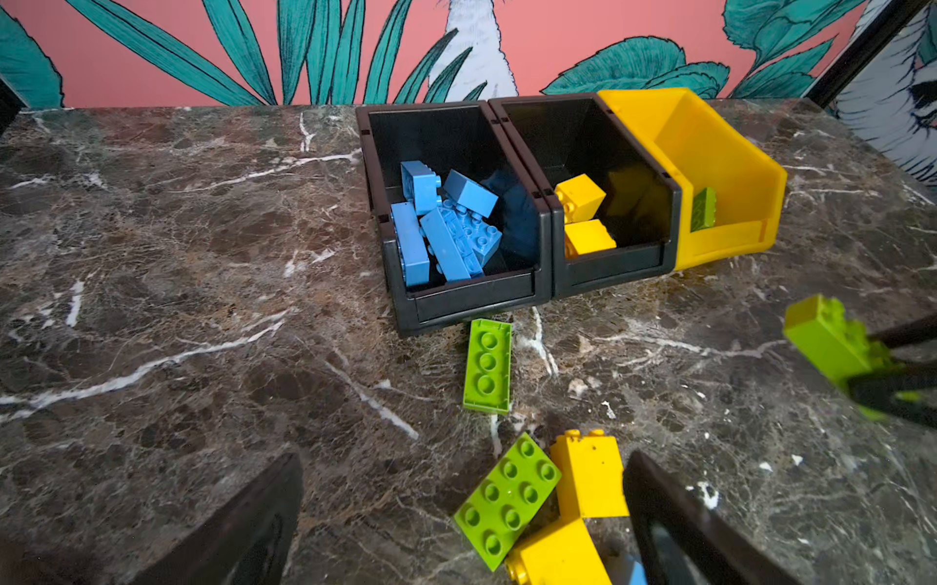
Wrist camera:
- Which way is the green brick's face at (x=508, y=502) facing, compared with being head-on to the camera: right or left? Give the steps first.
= Normal (right, down, forward): x=0.12, y=-0.55, z=-0.83
Result: right
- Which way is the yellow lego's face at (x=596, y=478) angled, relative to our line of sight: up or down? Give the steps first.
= Normal (right, down, forward): x=0.13, y=-0.54, z=-0.83
Result: up
